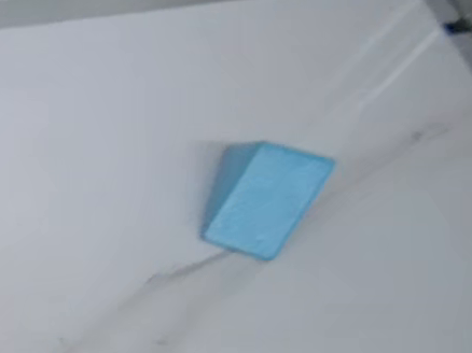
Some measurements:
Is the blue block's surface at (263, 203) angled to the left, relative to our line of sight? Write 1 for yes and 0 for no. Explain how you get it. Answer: Normal (right, down, forward): [0.28, 0.00, -0.96]
Result: 0
